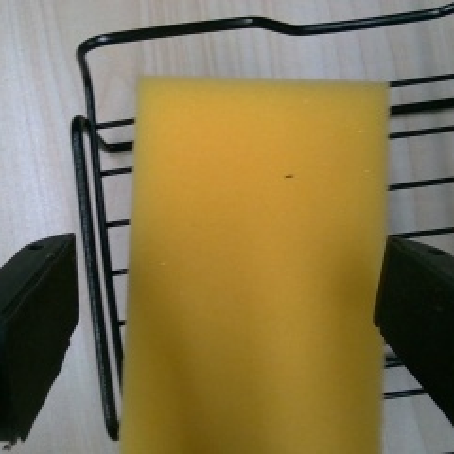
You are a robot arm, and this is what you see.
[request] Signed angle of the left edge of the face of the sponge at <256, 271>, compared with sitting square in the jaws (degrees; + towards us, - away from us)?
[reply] -3
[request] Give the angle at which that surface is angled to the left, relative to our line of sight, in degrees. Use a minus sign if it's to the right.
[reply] -7
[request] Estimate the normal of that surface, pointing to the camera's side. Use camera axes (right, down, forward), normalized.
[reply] (0.04, -0.04, -1.00)
